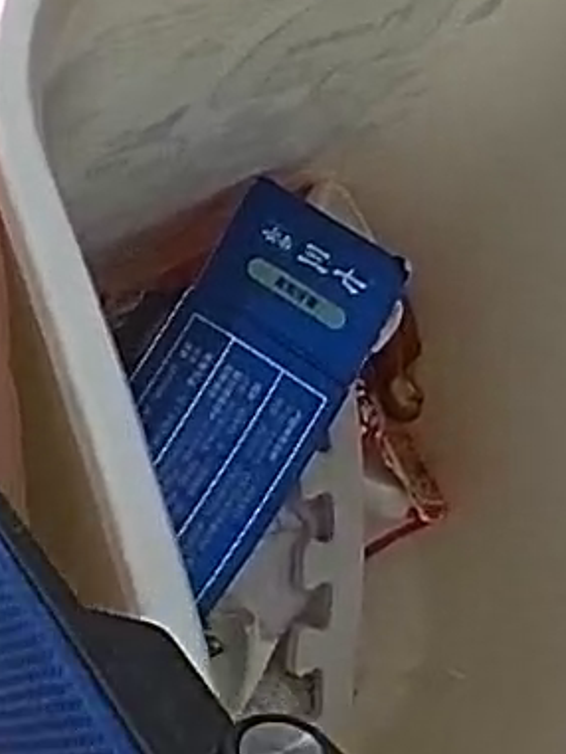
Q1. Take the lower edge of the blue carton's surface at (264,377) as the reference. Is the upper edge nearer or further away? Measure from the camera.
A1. further away

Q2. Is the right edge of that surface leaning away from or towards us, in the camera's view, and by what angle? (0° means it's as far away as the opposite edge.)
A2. 5° away

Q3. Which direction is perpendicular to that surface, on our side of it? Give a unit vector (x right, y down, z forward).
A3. x=0.09, y=-0.18, z=-0.98

